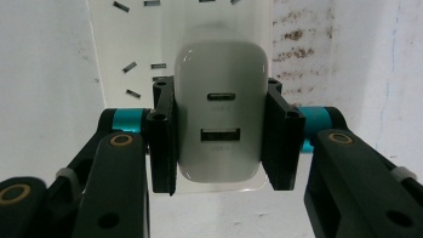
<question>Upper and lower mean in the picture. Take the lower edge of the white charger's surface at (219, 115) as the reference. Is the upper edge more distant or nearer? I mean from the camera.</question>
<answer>nearer</answer>
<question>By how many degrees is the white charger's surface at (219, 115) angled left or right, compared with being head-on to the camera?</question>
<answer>7 degrees right</answer>
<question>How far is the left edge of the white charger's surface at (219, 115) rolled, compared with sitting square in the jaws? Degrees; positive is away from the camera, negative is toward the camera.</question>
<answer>0</answer>
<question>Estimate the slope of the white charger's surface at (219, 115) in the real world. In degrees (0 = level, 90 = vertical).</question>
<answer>4 degrees</answer>
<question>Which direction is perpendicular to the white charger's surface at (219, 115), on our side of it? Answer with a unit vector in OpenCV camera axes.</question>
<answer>[0.08, 0.32, -0.94]</answer>
